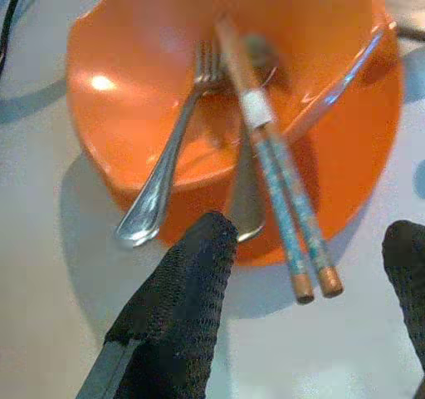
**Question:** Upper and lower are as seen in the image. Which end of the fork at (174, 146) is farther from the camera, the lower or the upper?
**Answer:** Upper.

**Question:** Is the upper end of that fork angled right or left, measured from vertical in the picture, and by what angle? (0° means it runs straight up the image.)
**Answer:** Right by 25 deg.

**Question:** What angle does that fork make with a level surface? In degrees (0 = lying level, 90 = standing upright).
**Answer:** 24 deg.

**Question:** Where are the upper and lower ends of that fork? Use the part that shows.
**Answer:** (220, 45) and (129, 246)

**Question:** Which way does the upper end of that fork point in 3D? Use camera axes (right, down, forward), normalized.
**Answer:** [0.20, -0.72, 0.67]

